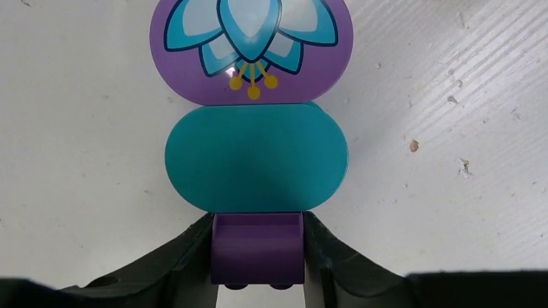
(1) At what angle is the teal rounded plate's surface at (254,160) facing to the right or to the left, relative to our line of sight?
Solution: To the left by 3°.
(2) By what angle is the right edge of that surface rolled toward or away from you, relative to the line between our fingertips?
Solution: 0°.
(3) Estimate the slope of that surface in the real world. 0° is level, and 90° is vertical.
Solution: 11°.
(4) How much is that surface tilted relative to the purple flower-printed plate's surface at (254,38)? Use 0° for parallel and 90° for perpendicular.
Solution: 1°.
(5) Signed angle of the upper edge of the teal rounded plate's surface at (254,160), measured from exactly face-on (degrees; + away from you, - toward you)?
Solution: -14
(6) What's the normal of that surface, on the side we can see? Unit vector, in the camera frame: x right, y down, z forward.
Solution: x=0.01, y=0.23, z=-0.97
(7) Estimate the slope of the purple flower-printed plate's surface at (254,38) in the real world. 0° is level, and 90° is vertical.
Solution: 10°.
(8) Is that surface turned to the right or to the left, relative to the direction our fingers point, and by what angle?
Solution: To the left by 1°.
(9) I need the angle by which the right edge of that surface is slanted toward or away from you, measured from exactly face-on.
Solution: Toward me by 3°.
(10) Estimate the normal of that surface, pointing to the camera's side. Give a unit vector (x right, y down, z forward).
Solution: x=-0.01, y=0.25, z=-0.97
